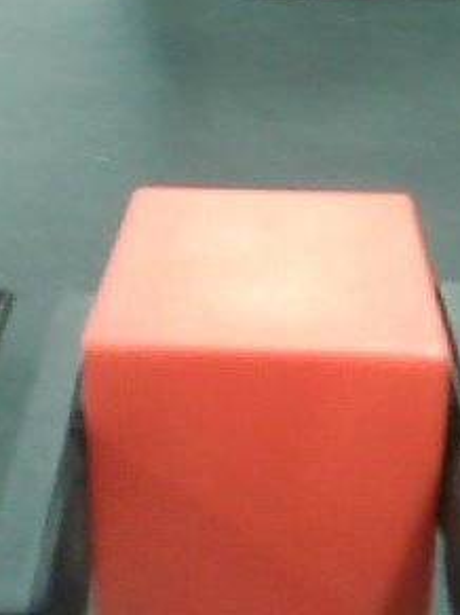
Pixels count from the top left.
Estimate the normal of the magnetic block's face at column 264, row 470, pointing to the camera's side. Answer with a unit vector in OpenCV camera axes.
[-0.07, 0.53, -0.85]
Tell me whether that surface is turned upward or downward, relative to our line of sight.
Downward.
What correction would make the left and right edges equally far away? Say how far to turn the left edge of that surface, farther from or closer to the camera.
Turn it closer to the camera by 3 degrees.
